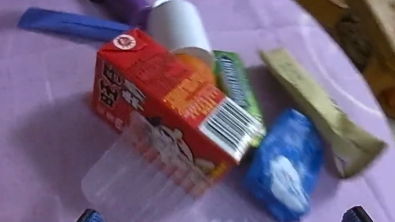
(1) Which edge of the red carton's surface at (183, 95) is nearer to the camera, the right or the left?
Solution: The left edge.
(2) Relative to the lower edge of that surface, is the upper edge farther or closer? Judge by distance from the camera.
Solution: Farther.
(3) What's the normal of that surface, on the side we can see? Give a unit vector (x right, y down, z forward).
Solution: x=0.32, y=-0.52, z=-0.79
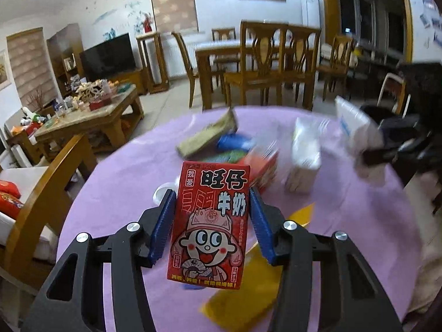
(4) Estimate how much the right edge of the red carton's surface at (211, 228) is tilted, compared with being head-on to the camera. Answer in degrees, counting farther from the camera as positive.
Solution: -6
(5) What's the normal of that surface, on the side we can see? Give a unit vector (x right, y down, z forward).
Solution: x=-0.06, y=-0.40, z=-0.92
